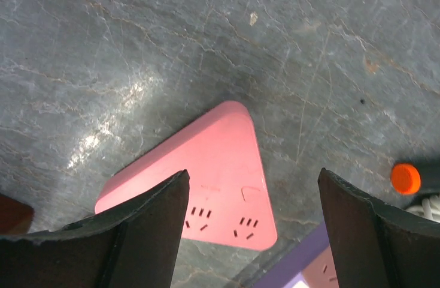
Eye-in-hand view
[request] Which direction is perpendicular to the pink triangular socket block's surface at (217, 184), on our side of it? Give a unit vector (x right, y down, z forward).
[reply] x=0.07, y=0.40, z=-0.91
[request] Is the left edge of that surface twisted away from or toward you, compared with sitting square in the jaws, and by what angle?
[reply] 11 deg toward
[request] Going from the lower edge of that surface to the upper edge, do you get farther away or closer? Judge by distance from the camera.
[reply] Closer
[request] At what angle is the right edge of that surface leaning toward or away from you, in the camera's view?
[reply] 5 deg away
